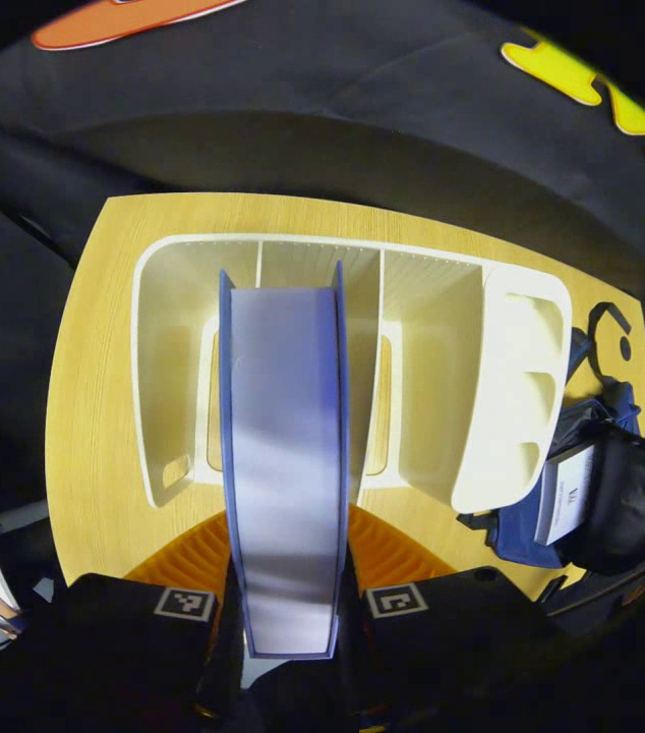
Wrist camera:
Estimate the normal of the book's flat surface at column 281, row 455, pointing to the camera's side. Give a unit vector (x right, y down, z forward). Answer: (0.11, -0.12, -0.99)
